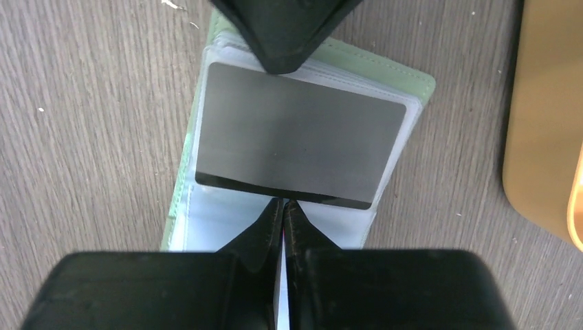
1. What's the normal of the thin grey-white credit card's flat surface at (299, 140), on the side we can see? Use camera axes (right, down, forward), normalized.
x=0.12, y=0.32, z=-0.94
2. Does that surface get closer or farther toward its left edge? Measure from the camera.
closer
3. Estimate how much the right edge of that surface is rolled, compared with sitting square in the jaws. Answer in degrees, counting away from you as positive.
6
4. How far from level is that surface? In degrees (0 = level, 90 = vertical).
1 degree
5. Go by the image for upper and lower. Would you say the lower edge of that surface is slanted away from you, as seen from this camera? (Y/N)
Y
